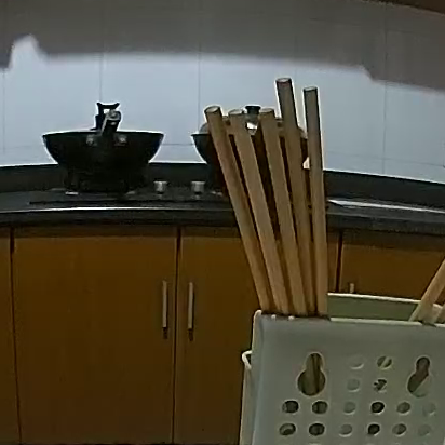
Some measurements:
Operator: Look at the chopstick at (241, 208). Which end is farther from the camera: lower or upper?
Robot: The lower end
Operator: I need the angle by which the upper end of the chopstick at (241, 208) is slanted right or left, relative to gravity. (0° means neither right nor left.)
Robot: Left by 17°
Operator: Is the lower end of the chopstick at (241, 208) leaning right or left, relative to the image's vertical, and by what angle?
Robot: Right by 15°
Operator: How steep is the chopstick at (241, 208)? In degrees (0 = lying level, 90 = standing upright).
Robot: 60°
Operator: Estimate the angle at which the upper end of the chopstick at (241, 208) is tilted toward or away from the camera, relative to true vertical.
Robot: Toward the camera by 26°
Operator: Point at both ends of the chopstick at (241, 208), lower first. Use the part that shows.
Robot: (268, 312) and (211, 106)
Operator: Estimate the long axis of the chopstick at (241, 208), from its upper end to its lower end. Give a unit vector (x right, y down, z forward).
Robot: (0.24, 0.85, 0.47)
